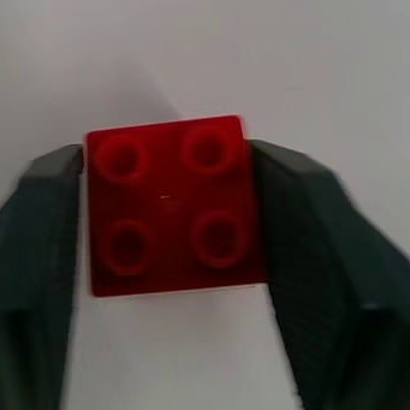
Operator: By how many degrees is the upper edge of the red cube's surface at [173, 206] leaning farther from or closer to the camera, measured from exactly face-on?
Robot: 5 degrees farther.
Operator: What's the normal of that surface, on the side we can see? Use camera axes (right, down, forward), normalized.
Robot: (0.04, -0.08, -1.00)
